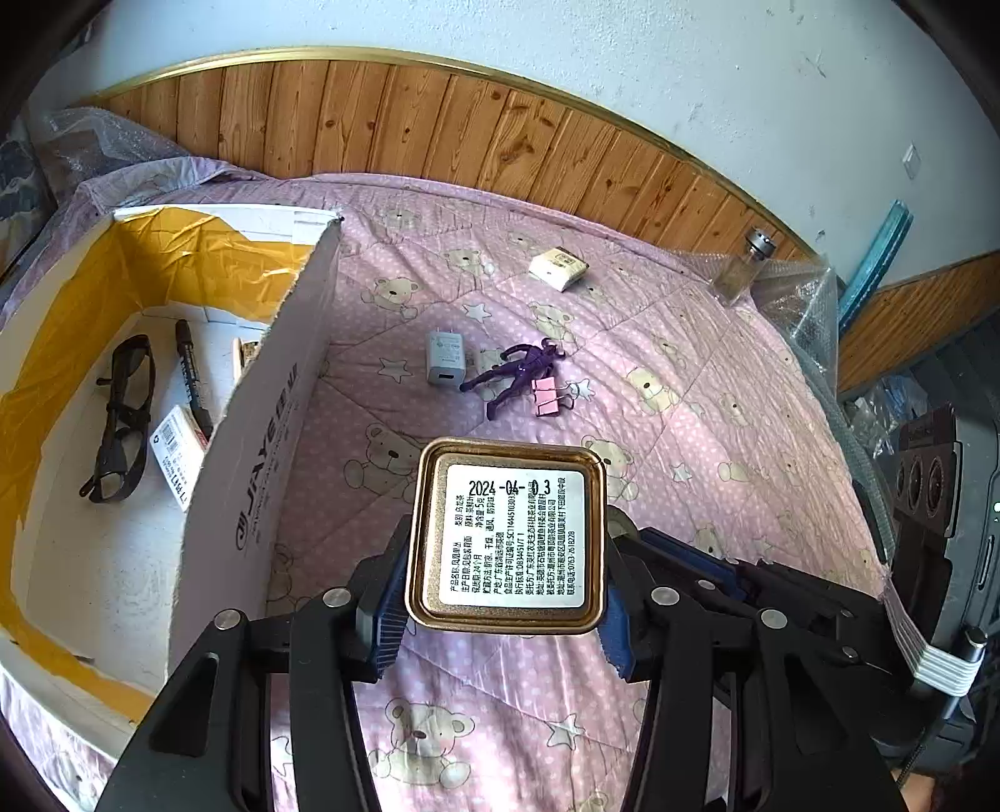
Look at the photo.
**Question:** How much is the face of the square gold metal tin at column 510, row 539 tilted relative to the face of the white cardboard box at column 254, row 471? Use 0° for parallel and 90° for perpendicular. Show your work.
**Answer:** Normal (right, down, forward): [0.11, -0.44, -0.89]
Other normal: [0.95, 0.18, 0.27]
Result: 78°.

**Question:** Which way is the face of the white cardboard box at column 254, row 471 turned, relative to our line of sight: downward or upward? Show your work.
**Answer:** Normal (right, down, forward): [0.95, 0.18, 0.27]
Result: Down.

